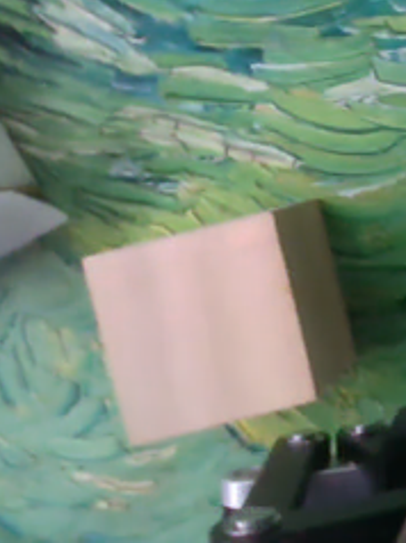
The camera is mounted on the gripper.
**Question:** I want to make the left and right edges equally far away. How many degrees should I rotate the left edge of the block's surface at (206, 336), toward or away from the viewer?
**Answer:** Turn it toward the viewer by 21°.

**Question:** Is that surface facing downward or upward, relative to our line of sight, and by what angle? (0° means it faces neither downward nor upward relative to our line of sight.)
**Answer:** Downward by 10°.

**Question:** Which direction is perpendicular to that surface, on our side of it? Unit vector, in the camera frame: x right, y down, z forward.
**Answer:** [-0.36, 0.10, -0.93]

